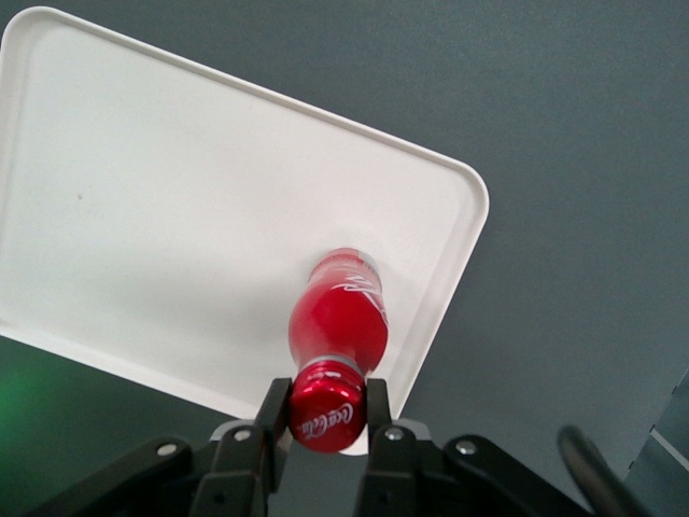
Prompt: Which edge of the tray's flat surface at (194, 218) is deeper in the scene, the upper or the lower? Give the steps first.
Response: Normal (right, down, forward): (-0.05, 0.22, -0.97)
Result: the lower edge

